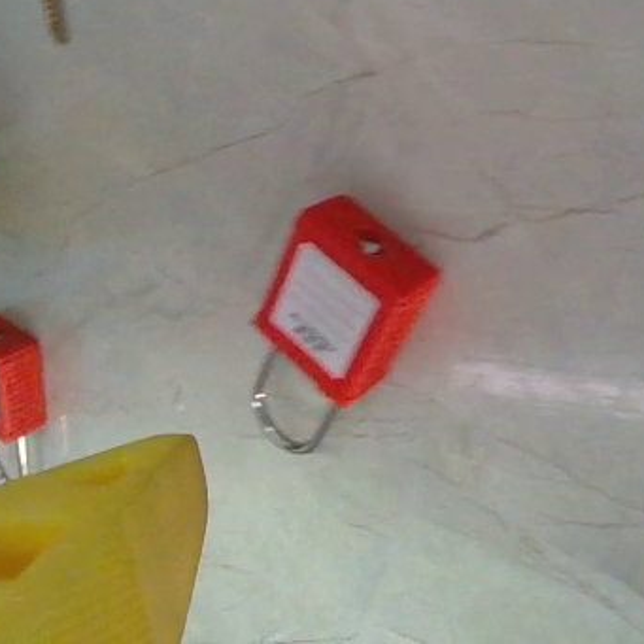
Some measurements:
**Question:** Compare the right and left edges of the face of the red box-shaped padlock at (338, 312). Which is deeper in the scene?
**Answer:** the left edge

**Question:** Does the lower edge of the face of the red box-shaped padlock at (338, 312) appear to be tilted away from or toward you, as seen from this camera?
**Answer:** away

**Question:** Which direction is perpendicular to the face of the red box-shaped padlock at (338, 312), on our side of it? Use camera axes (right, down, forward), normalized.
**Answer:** x=-0.62, y=0.36, z=-0.70

